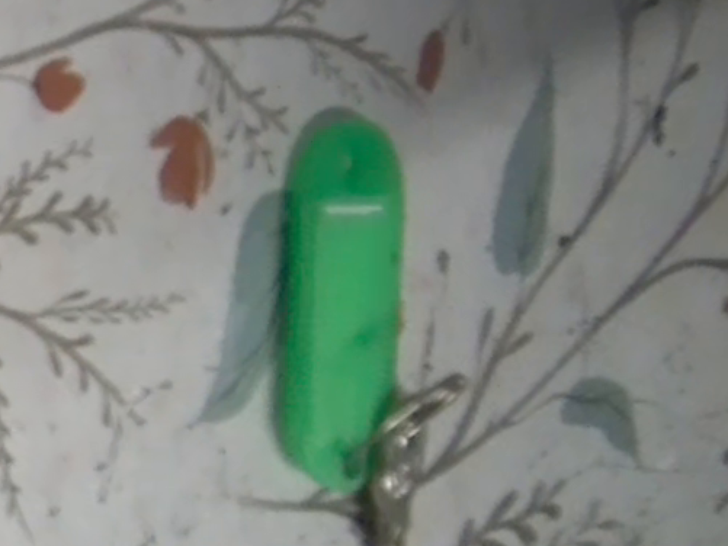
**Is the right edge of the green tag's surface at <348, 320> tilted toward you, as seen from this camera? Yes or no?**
No

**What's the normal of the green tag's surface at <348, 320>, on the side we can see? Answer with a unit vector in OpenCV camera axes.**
(0.87, 0.01, -0.49)

